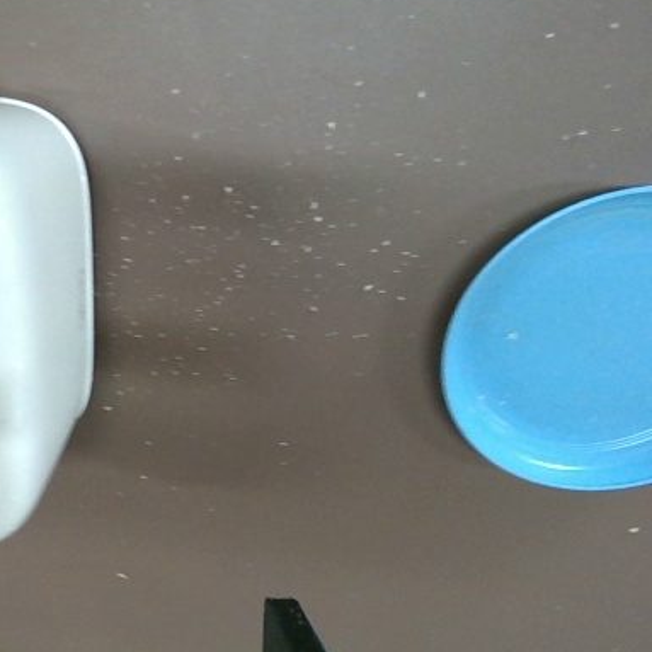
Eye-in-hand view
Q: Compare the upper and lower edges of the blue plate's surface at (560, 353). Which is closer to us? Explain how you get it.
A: Normal (right, down, forward): [0.15, 0.34, -0.93]
Result: upper
